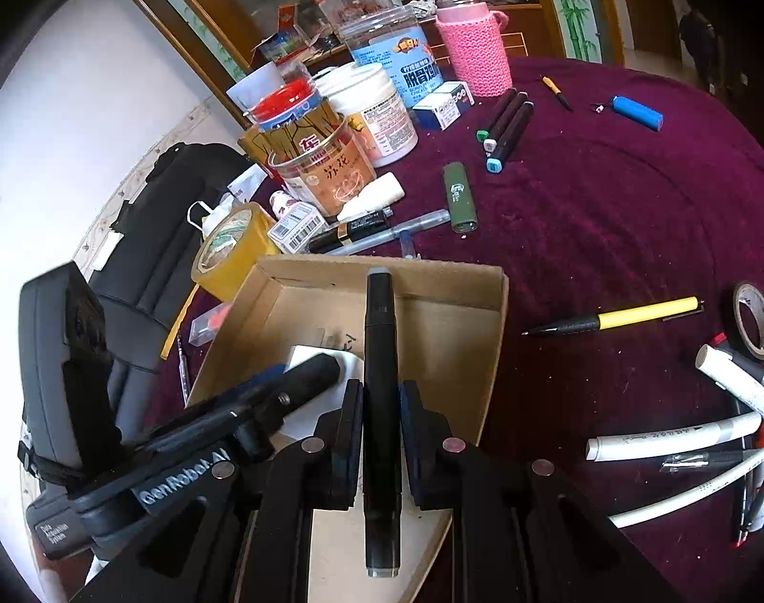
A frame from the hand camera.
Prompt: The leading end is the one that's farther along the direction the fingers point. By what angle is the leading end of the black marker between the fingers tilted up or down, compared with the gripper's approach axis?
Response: 41° up

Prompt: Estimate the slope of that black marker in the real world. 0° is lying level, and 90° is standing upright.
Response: 3°

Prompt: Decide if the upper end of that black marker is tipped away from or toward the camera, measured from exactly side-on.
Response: away

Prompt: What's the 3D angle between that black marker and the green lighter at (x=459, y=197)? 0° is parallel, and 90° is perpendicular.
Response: 9°

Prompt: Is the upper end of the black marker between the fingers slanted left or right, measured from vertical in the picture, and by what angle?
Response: 1° left

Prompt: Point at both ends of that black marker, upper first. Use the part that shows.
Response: (x=379, y=269) and (x=382, y=577)

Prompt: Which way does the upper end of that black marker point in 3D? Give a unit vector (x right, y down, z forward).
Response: (-0.01, -0.81, 0.58)

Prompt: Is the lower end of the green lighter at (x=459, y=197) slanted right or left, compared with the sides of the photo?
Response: right

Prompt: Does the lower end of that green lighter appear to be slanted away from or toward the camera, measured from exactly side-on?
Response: toward

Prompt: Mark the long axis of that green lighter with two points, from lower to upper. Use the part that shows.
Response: (x=465, y=233) and (x=452, y=162)

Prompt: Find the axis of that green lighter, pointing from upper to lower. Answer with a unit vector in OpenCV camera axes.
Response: (-0.06, 0.88, -0.47)

